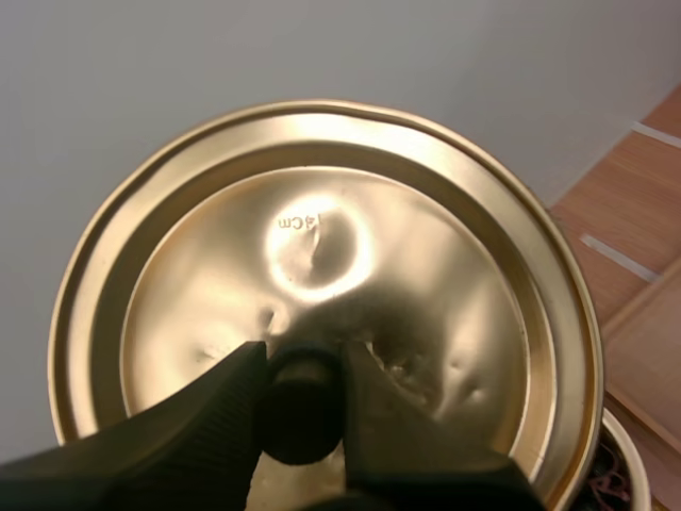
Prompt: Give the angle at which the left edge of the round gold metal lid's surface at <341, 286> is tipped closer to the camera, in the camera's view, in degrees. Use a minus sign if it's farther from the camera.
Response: -1

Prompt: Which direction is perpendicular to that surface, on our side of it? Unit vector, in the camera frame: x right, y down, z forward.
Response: x=-0.03, y=0.07, z=-1.00

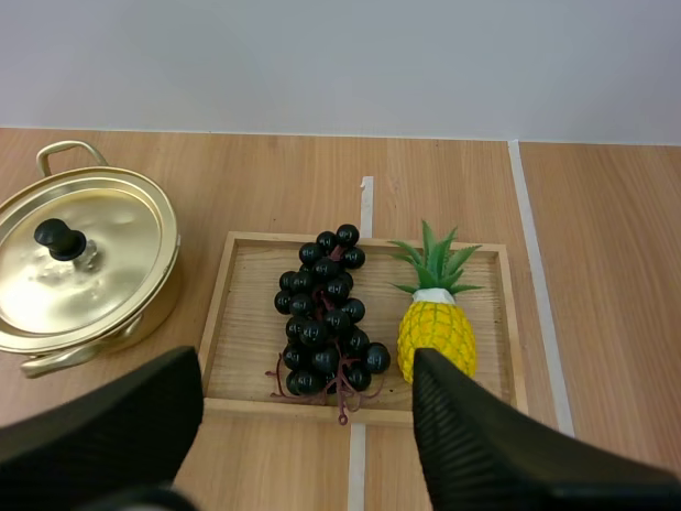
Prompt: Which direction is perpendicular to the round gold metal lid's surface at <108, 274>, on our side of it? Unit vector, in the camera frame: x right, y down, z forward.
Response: x=-0.01, y=-0.50, z=-0.87

